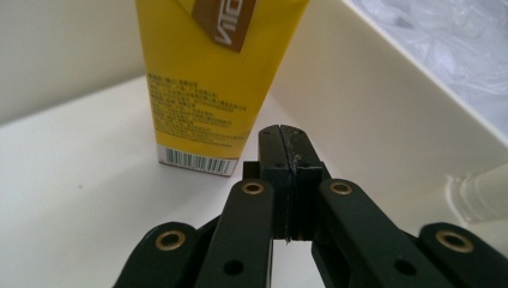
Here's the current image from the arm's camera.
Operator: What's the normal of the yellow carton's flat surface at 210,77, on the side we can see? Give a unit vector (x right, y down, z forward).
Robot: [-0.09, 0.84, -0.53]
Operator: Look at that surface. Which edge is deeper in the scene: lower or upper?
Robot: the lower edge
